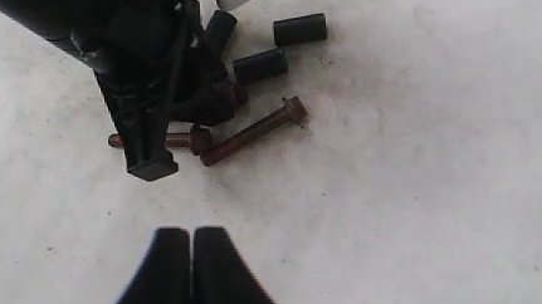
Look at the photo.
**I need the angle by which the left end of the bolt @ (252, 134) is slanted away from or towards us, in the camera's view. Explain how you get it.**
Ends: left (203, 162); right (303, 105)
Axis, right to left (right, down, forward): [-0.86, 0.49, 0.10]
Result: 6 degrees away

